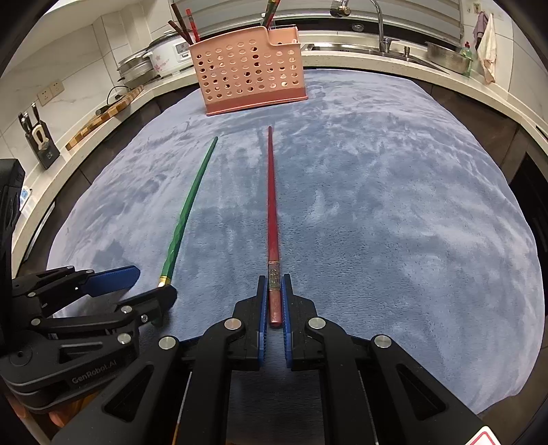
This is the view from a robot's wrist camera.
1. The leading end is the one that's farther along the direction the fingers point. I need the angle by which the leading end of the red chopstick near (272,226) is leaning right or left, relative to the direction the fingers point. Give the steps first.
Ends: upper (270,126); lower (275,327)
Axis, lower to upper (right, down, forward): [-0.03, -0.75, 0.66]
Fingers: [0.00, -0.22, 0.98]
Result: 2 degrees left
